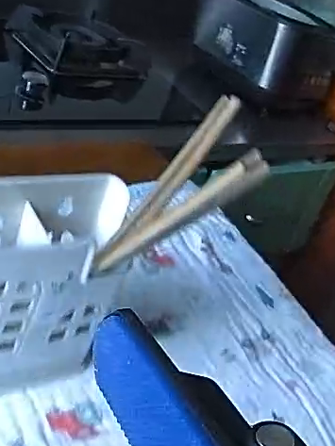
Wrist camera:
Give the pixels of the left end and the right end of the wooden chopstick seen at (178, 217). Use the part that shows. (89, 271) and (265, 160)
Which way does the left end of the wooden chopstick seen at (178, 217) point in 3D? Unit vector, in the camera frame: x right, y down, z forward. (-0.76, 0.45, 0.47)
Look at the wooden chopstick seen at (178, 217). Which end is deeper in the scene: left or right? Left.
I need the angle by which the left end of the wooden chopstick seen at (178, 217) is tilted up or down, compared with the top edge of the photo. 32° down.
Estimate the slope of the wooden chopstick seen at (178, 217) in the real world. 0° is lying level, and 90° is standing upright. 58°.
